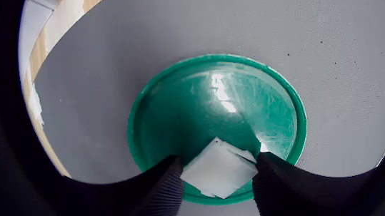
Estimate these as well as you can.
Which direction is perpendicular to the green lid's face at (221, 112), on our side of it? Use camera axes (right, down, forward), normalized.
(-0.09, 0.22, -0.97)
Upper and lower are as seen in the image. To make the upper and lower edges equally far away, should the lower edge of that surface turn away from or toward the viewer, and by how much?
turn it toward the viewer by 14°
